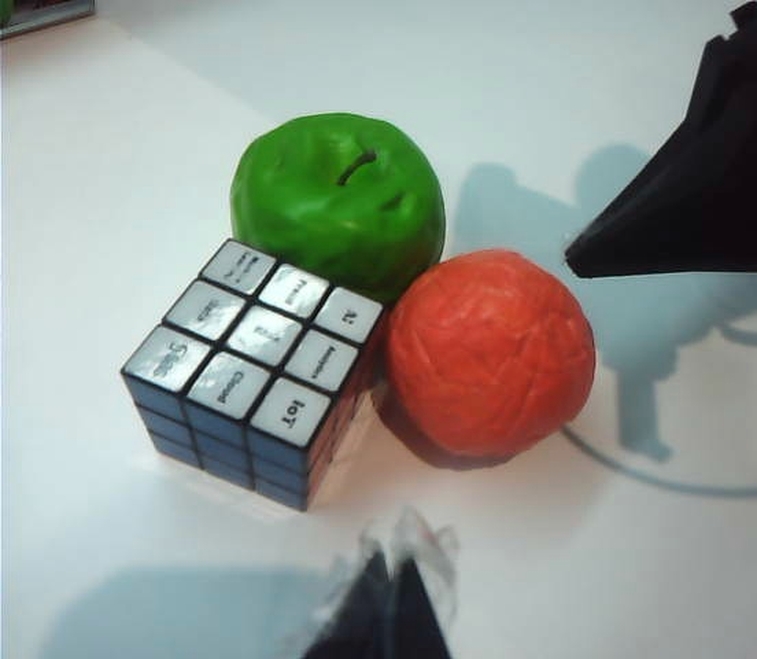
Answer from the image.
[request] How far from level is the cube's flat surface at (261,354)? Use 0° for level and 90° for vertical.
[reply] 1°
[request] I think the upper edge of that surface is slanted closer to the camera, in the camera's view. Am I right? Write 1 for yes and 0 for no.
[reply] 0
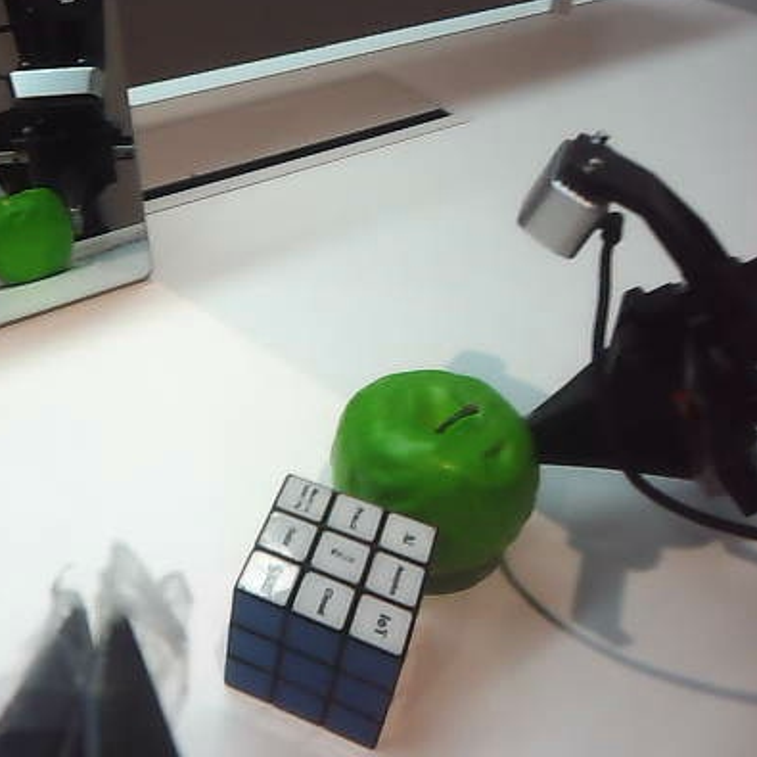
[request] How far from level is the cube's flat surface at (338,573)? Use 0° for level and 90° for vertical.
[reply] 0°
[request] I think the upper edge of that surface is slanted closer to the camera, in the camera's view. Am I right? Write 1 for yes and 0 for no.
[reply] 0
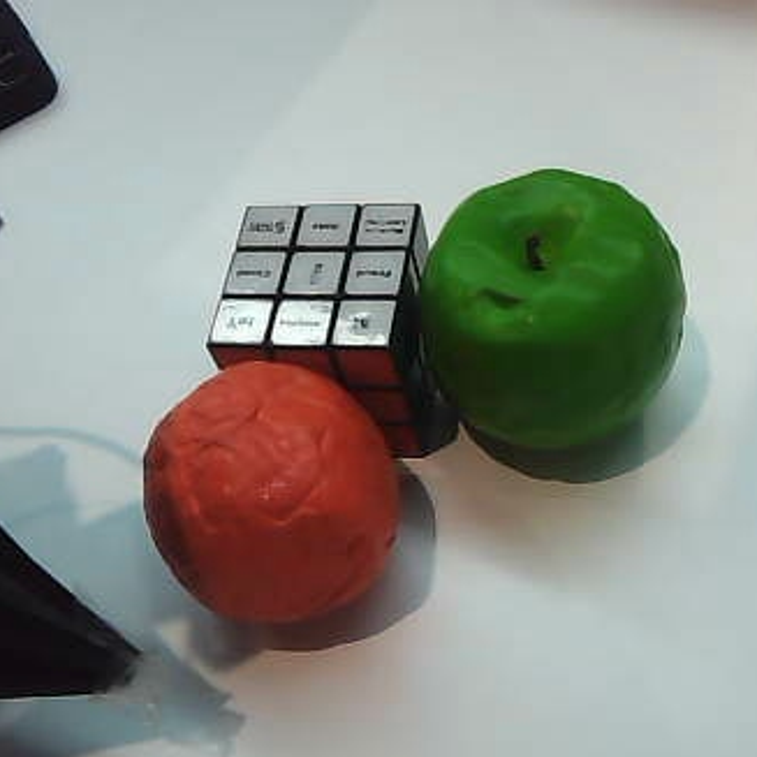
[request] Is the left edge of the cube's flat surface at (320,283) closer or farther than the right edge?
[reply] Farther
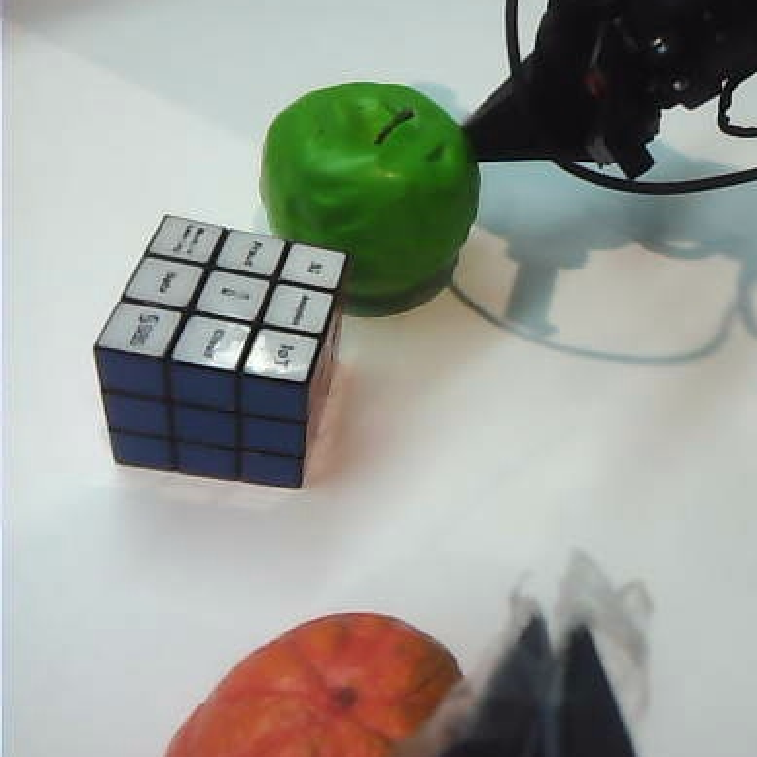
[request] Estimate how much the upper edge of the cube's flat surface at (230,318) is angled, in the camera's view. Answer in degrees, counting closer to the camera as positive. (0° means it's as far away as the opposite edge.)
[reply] -41
